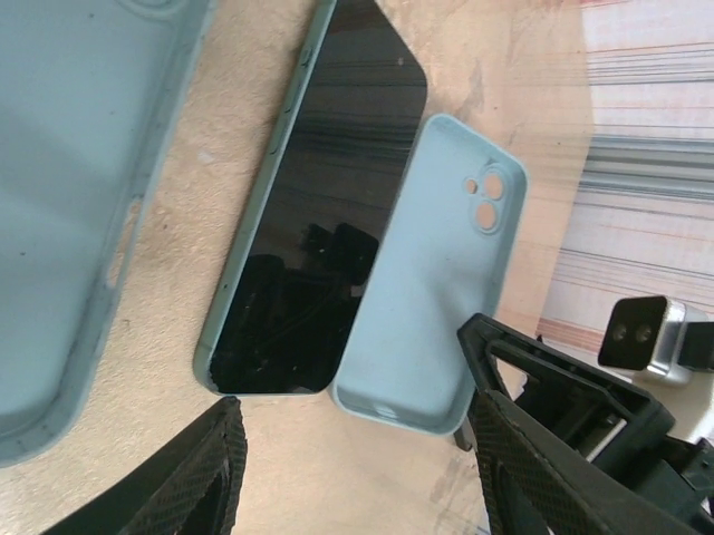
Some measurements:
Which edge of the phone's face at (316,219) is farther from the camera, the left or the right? Right
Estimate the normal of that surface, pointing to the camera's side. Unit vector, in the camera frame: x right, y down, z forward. [0.78, 0.21, -0.59]
